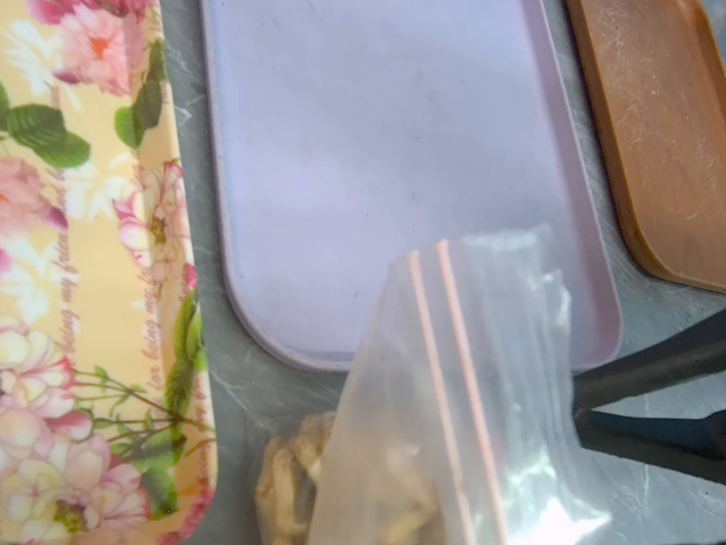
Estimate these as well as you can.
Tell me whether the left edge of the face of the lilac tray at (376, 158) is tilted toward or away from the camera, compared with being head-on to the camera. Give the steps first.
Normal (right, down, forward): x=0.49, y=-0.44, z=-0.75
Result: Toward

